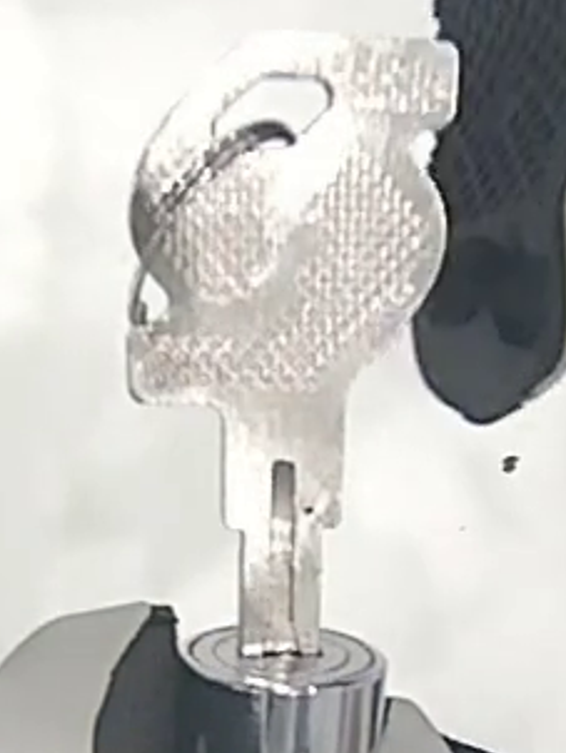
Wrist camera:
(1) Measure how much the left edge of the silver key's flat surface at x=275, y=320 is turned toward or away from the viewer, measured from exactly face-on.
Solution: toward by 2°
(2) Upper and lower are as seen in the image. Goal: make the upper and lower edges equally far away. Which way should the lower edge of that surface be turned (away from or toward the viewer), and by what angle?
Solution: turn it toward the viewer by 2°
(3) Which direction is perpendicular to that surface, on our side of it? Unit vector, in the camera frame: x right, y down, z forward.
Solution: x=0.03, y=0.08, z=-1.00
